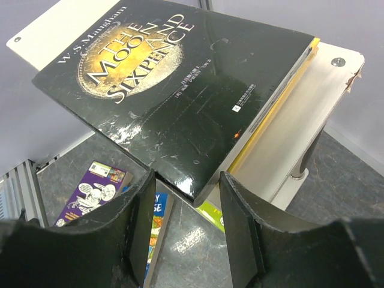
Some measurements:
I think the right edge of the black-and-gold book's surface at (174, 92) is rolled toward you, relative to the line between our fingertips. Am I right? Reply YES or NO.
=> YES
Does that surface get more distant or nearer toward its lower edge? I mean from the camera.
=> nearer
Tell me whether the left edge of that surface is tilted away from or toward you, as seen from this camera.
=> away
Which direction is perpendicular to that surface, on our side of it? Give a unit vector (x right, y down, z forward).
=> x=-0.18, y=-0.48, z=-0.86
